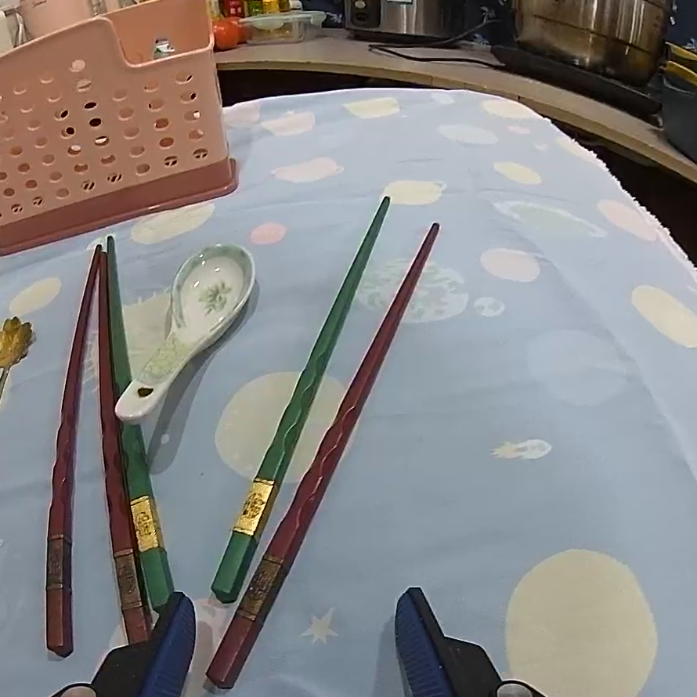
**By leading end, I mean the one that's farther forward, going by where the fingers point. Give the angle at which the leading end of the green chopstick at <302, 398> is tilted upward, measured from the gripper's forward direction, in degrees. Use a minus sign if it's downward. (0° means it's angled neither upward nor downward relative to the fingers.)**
46

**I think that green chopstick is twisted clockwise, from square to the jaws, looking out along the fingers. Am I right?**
yes

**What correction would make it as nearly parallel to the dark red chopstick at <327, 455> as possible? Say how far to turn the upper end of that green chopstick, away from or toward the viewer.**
turn it toward the viewer by 2°

